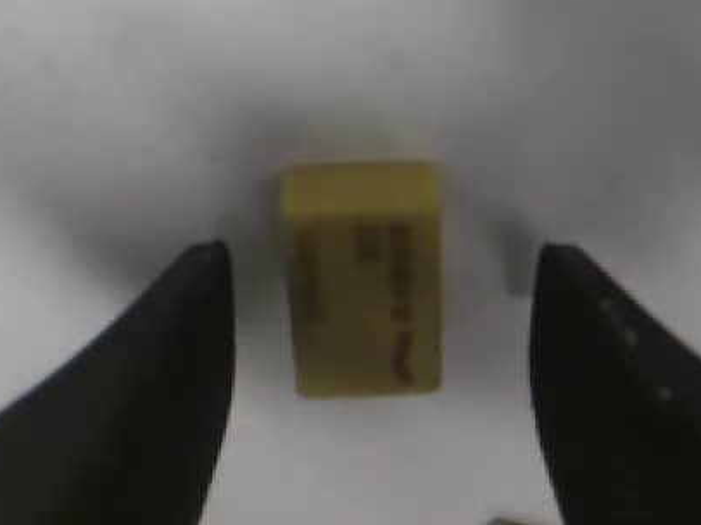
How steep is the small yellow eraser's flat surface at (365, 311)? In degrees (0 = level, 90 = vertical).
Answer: 1 degree
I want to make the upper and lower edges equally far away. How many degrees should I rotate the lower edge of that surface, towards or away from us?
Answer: turn it 38 degrees towards us
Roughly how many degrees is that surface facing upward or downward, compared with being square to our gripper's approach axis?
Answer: 2 degrees downward
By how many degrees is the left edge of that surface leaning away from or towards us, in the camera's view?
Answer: 2 degrees towards us
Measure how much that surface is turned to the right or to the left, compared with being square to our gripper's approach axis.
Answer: 2 degrees to the right
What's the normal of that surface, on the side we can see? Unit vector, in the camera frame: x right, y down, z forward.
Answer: x=0.02, y=0.57, z=-0.82
